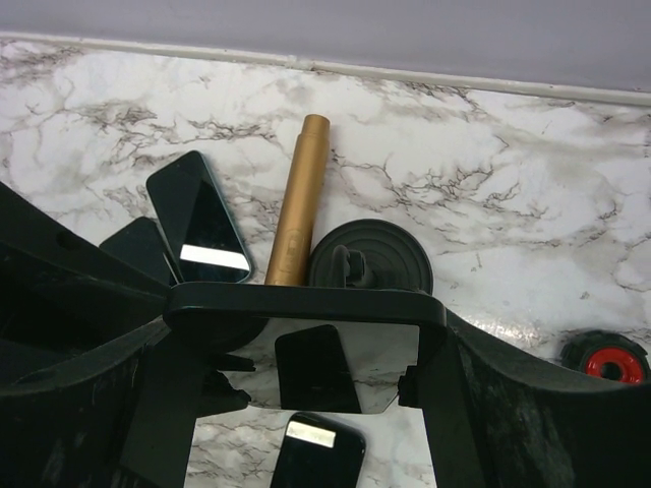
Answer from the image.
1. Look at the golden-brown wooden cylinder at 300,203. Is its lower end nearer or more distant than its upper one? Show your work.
Ends: lower 282,288; upper 319,115
Axis, upper to lower (right, down, forward): x=-0.20, y=0.97, z=-0.15
Result: nearer
